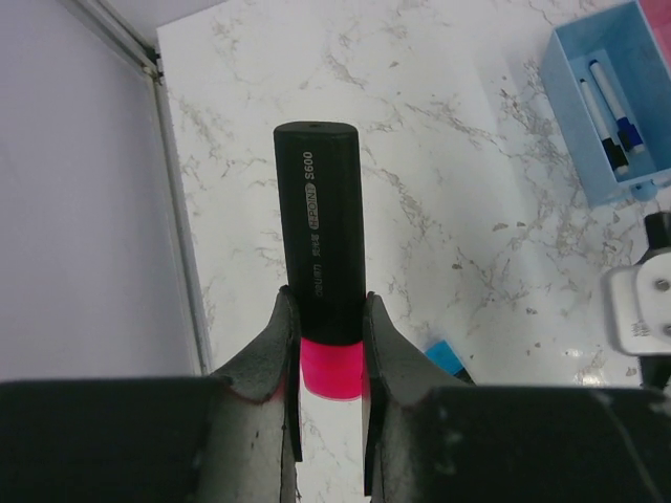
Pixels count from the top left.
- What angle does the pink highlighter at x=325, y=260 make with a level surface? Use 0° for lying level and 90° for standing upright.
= 35°
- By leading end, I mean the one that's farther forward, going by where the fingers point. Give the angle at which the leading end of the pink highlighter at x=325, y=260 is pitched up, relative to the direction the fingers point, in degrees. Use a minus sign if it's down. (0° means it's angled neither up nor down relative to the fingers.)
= 65
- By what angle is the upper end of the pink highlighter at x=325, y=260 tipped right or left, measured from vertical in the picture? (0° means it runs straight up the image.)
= left by 4°
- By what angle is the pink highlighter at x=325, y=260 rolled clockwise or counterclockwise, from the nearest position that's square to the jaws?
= counterclockwise by 2°
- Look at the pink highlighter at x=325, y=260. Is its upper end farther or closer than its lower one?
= closer
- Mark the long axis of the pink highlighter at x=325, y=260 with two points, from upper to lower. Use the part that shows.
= x=315, y=121 and x=334, y=400
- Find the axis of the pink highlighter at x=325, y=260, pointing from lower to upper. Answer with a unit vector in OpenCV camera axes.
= [-0.05, -0.90, -0.43]
